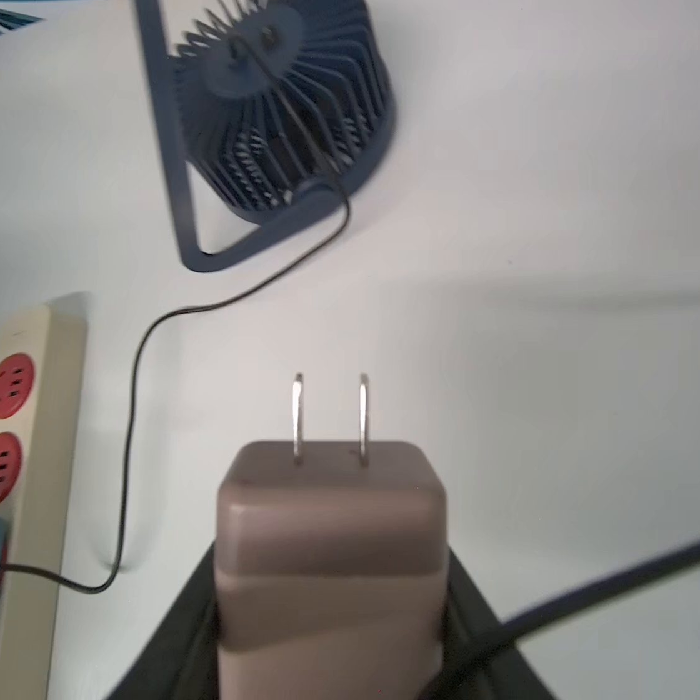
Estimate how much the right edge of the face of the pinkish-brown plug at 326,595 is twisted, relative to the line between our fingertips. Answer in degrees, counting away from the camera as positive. 0
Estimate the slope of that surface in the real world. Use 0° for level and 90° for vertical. 32 degrees
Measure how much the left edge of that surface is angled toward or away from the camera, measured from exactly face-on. 0 degrees
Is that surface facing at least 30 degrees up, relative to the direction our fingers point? nope
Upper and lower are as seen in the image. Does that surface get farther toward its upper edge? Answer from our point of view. nope
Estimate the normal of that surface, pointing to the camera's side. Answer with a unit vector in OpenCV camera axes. (0.05, 0.16, -0.99)
